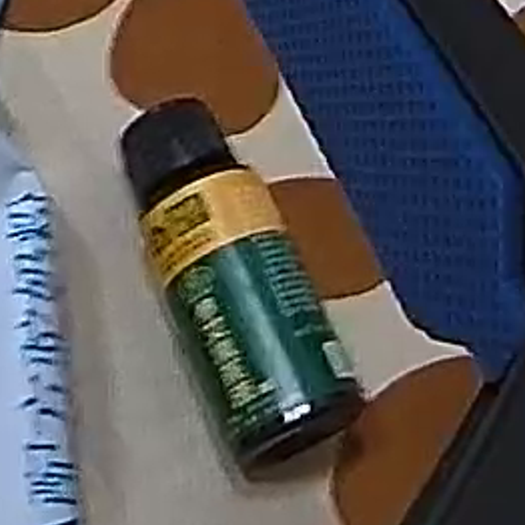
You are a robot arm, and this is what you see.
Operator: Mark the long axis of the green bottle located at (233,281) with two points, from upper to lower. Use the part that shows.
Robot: (158,105) and (305,455)
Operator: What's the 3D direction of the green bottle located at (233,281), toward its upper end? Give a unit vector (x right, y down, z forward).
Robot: [-0.39, -0.83, 0.39]
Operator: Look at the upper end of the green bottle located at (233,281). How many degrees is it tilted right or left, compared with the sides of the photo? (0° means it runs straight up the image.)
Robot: 23 degrees left
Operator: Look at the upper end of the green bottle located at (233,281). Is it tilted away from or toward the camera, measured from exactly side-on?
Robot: away from the camera
